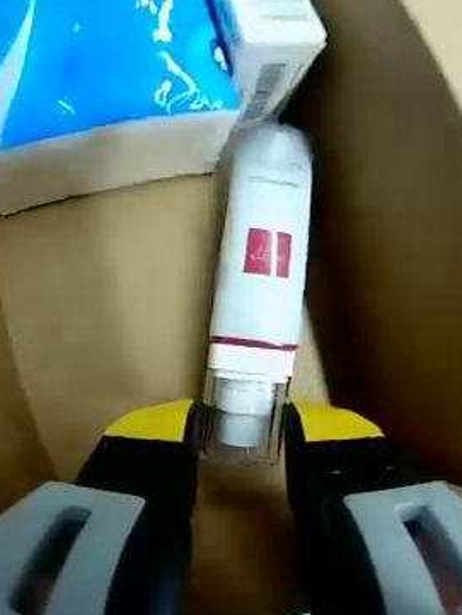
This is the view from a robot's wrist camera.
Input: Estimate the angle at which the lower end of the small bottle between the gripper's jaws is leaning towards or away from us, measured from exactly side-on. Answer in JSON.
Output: {"direction": "towards", "degrees": 4}
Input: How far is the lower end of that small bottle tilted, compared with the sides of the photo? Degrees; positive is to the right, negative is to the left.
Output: -7
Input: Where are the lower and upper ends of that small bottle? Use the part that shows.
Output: (236,462) and (278,123)
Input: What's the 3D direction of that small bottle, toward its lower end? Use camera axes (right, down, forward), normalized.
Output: (-0.13, 0.99, -0.01)
